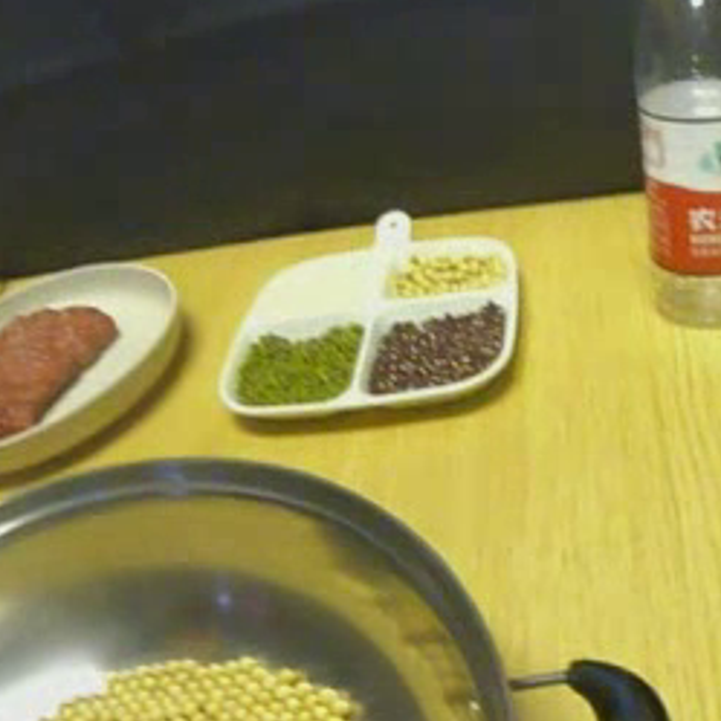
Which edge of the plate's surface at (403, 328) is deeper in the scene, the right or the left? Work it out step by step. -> Normal (right, down, forward): x=-0.27, y=-0.77, z=-0.58
Result: the left edge
